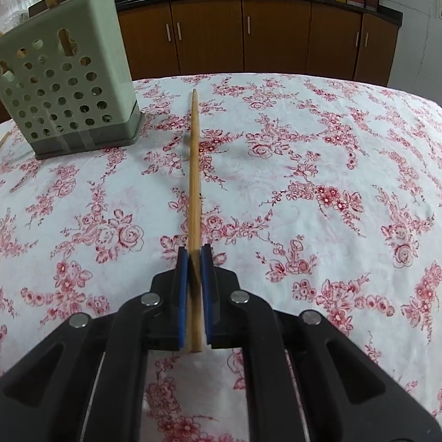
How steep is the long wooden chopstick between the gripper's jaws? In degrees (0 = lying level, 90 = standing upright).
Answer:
1°
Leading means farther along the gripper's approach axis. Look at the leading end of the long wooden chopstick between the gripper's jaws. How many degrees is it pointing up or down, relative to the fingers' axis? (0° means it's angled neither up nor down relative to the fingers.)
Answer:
35° up
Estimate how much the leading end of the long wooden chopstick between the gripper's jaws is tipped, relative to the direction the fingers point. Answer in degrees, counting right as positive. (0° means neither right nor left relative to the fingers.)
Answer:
0
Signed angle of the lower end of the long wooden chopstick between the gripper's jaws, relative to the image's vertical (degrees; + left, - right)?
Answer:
0
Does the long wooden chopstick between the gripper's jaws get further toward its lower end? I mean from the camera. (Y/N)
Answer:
N
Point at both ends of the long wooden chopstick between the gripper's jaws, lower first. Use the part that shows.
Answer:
(x=195, y=352) and (x=194, y=89)
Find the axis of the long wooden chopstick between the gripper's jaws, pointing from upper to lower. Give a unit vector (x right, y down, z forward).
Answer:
[0.07, 0.82, -0.56]
